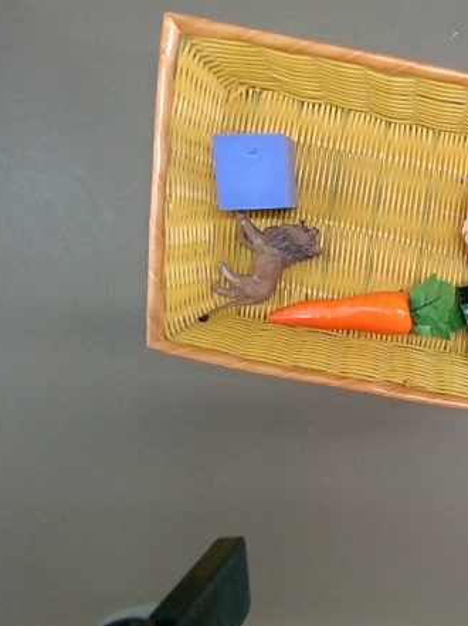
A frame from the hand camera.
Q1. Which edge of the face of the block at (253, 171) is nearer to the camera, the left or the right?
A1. Right

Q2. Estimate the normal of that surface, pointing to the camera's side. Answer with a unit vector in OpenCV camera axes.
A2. [-0.21, 0.15, -0.97]

